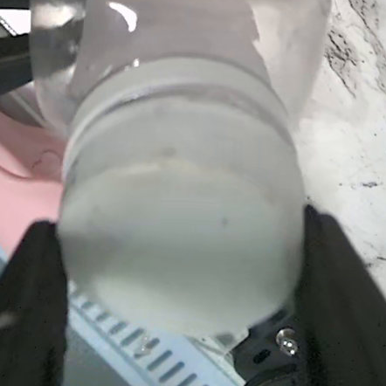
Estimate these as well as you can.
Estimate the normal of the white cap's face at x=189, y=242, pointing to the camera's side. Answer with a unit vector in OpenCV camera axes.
[-0.03, 0.63, -0.78]
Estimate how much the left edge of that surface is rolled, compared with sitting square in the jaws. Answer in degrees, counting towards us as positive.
-1
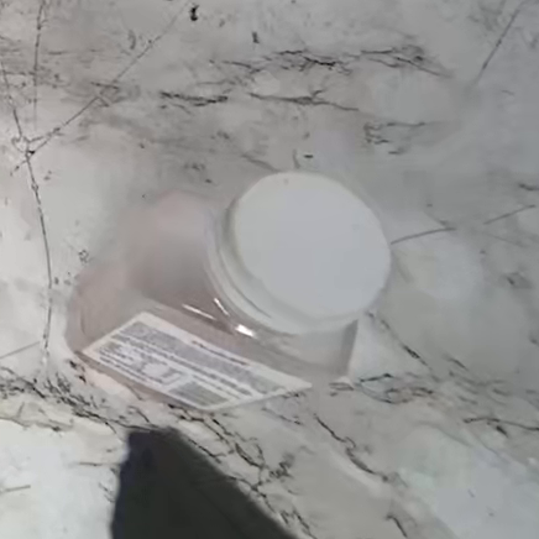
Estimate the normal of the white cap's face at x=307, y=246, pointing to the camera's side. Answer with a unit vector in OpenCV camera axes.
[0.31, -0.24, -0.92]
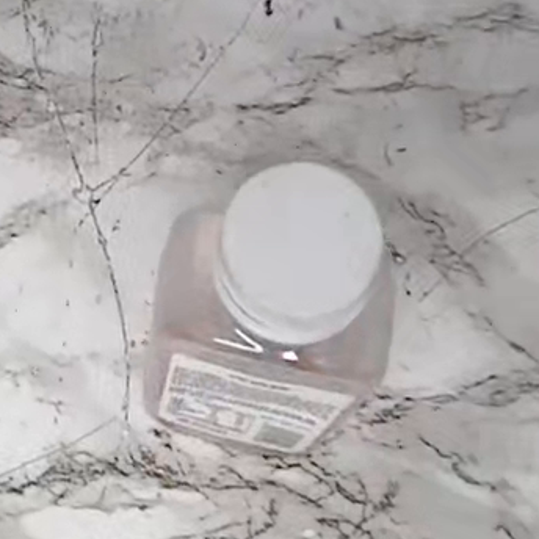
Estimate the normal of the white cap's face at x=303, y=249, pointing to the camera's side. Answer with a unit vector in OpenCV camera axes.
[0.07, -0.28, -0.96]
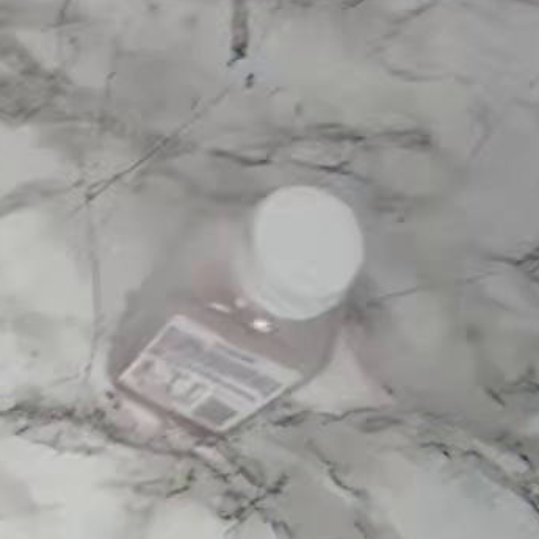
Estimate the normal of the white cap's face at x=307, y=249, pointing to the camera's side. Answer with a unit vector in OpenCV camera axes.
[0.33, -0.43, -0.84]
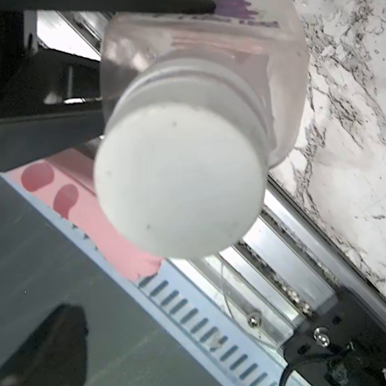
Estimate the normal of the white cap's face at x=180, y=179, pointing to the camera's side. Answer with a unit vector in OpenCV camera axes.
[-0.12, 0.61, -0.78]
